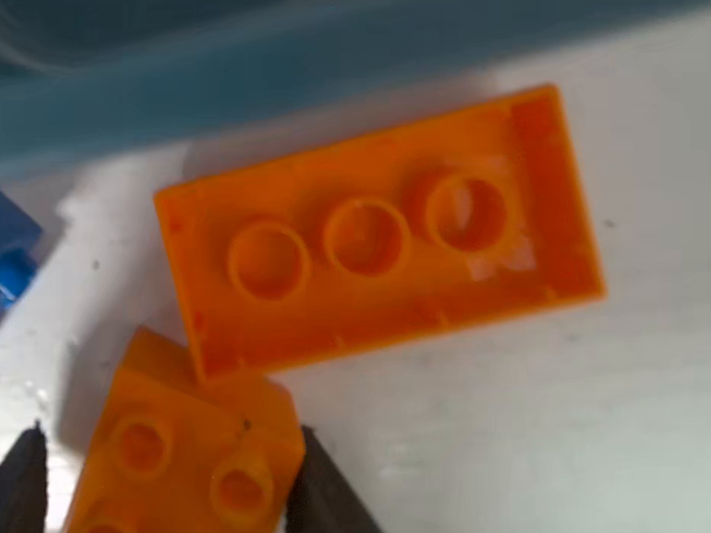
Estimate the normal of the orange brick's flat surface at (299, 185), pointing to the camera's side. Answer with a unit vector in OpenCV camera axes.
x=0.21, y=0.21, z=-0.95
